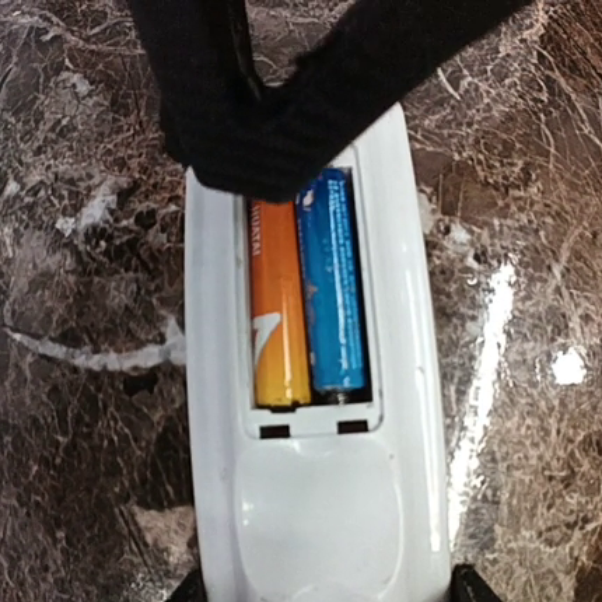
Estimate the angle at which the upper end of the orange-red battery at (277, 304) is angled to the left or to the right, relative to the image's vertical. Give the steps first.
Ends: upper (269, 201); lower (286, 407)
Result: 5 deg to the left
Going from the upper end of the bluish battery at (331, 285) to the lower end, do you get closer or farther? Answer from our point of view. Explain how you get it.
Ends: lower (340, 401); upper (322, 169)
Axis, upper to lower (right, down, forward): x=0.07, y=0.97, z=-0.21
Result: Closer
